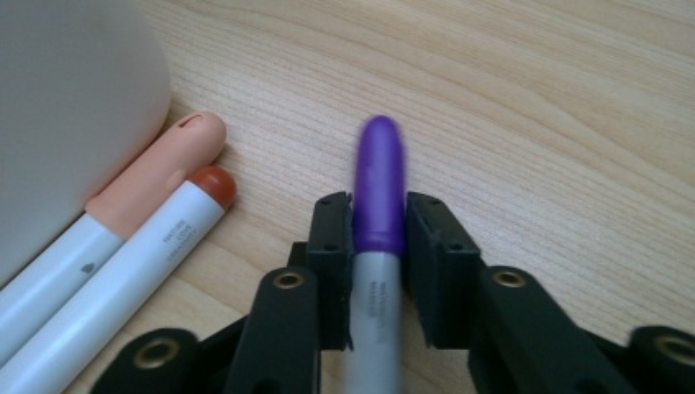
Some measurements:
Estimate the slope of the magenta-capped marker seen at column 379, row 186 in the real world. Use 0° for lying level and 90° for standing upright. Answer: 4°.
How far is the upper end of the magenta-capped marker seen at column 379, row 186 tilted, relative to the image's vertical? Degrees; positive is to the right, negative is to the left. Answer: 2
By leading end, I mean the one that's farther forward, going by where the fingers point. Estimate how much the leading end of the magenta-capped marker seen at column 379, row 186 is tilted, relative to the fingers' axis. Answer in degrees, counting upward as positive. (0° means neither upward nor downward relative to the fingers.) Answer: 45
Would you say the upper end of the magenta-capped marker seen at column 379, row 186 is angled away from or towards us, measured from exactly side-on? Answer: Away.
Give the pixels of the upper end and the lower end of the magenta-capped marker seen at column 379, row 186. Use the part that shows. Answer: column 382, row 117 and column 376, row 254
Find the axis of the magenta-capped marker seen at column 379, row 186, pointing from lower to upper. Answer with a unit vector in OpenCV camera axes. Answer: x=0.08, y=-0.89, z=0.46
